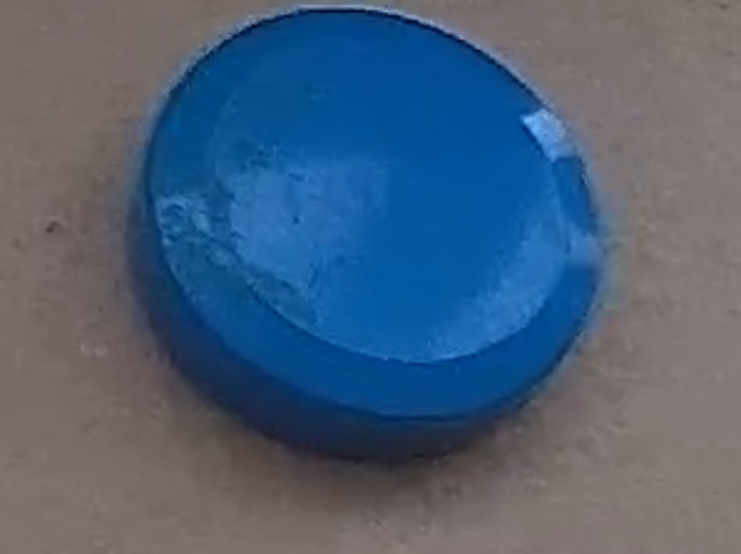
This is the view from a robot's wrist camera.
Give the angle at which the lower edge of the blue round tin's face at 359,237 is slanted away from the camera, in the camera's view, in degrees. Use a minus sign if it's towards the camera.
-28

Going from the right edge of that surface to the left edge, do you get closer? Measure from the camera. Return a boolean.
True

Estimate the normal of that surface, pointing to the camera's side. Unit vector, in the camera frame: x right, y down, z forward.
x=0.27, y=-0.43, z=-0.86

